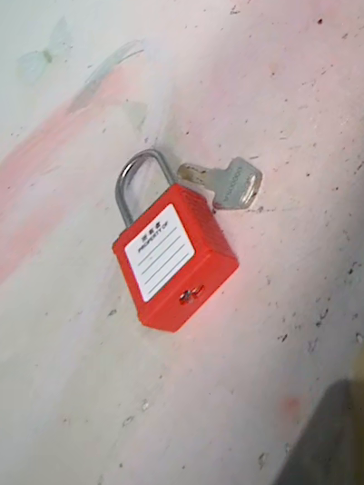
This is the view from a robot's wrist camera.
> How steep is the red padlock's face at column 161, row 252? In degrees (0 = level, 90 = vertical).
0 degrees
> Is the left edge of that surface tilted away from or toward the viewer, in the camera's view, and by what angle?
away from the viewer by 45 degrees
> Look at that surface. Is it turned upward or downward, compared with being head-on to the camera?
upward
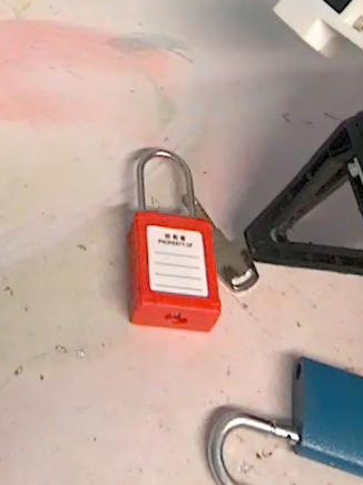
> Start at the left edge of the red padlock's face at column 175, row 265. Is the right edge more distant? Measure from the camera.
yes
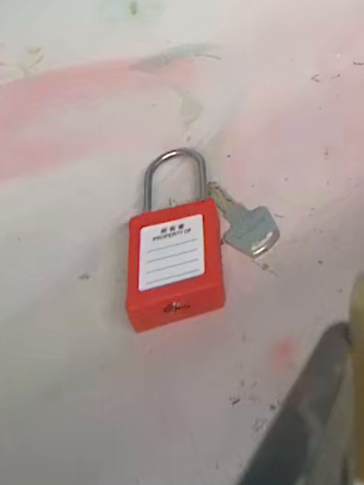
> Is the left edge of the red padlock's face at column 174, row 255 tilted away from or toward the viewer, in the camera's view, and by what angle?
away from the viewer by 14 degrees
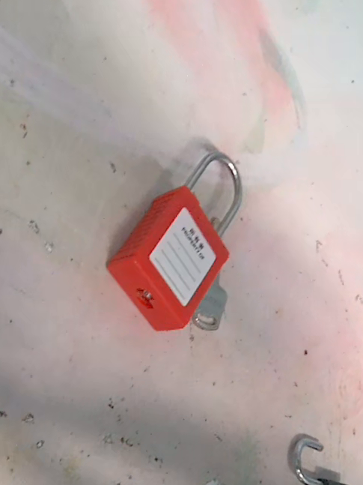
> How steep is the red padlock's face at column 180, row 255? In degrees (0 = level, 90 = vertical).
1 degree
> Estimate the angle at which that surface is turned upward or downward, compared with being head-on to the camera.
upward by 11 degrees
